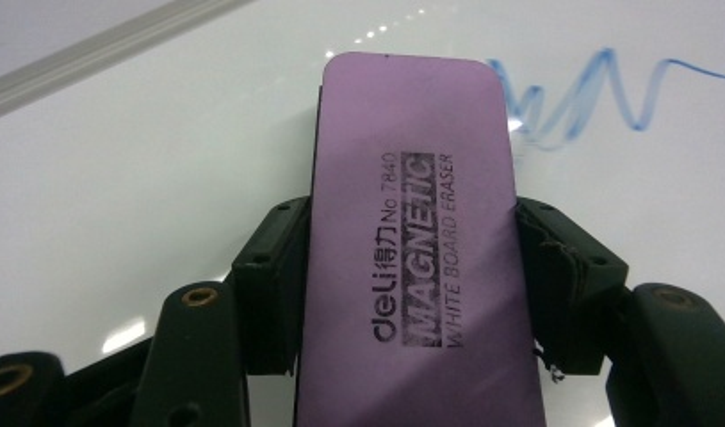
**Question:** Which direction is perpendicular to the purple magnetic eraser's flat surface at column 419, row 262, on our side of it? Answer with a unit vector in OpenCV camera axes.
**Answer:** x=0.01, y=-0.33, z=-0.95

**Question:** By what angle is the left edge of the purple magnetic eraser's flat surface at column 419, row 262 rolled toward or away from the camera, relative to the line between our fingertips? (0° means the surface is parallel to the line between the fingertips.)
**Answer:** 2° toward

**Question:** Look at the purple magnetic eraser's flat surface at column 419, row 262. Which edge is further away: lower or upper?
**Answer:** Upper

